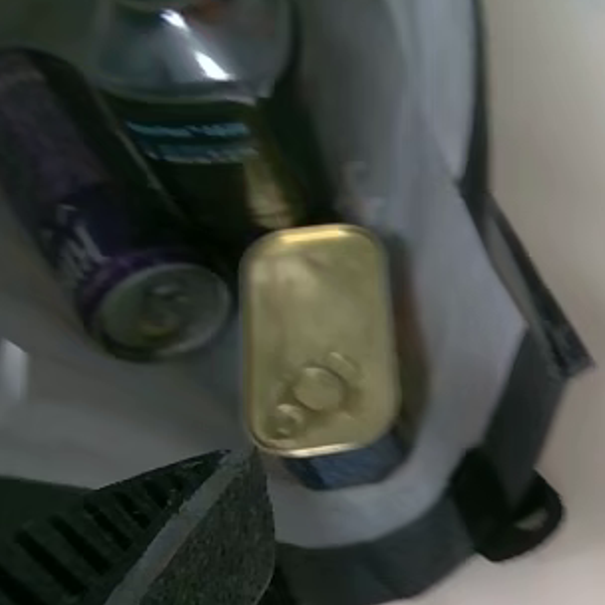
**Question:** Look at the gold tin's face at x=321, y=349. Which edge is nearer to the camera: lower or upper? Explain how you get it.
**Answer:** Normal (right, down, forward): [-0.22, -0.52, -0.83]
Result: The lower edge

